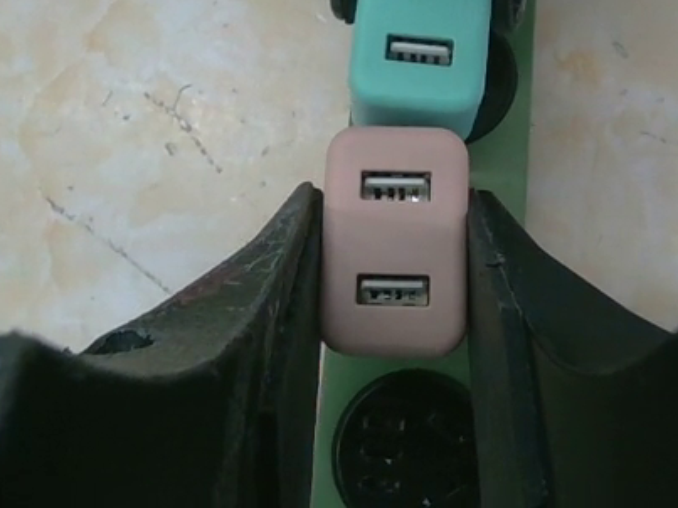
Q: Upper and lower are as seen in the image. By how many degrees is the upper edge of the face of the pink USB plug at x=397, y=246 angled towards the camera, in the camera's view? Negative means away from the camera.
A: -1
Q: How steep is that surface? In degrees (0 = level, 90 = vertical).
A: 3°
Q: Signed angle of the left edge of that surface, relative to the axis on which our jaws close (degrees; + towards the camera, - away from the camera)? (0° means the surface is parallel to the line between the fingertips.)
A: 1
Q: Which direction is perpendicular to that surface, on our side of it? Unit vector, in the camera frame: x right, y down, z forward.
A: x=-0.08, y=-0.01, z=-1.00
